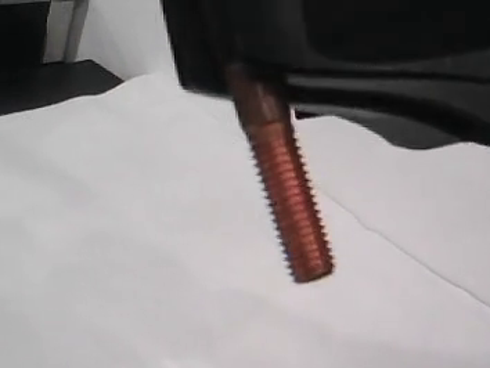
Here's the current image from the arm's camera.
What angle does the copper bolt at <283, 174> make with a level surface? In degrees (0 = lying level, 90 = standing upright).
39 deg
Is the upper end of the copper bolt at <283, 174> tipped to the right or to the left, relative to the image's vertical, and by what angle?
17 deg left
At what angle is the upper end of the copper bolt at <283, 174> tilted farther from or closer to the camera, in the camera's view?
3 deg farther
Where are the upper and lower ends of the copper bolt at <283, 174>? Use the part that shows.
<248, 59> and <315, 280>
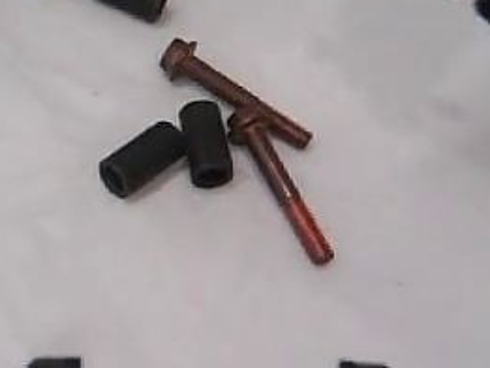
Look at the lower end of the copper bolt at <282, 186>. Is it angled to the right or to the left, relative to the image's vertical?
Right
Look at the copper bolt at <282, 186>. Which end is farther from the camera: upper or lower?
Upper
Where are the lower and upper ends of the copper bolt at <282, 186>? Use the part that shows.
<325, 263> and <239, 109>
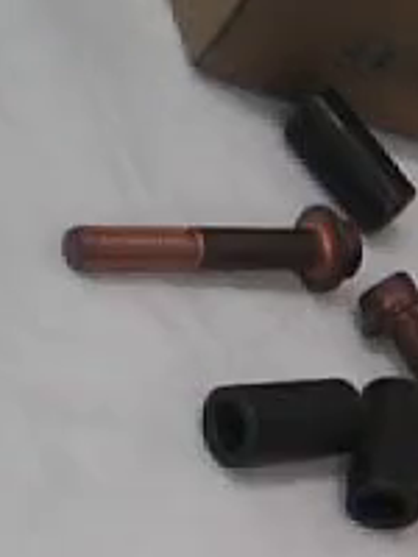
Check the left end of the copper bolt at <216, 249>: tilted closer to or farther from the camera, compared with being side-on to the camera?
Closer
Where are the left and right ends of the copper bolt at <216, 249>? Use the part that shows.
<62, 250> and <361, 249>
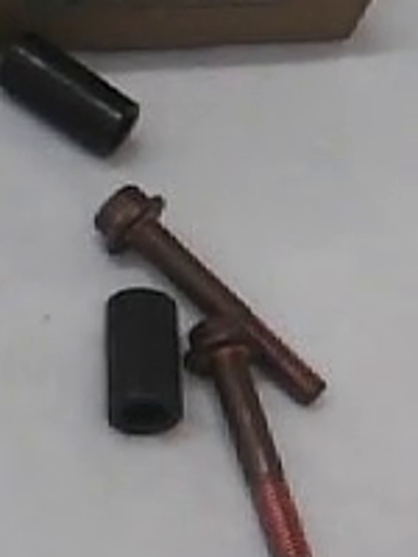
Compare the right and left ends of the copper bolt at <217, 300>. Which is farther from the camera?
Left
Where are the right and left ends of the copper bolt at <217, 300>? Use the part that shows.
<320, 395> and <109, 199>
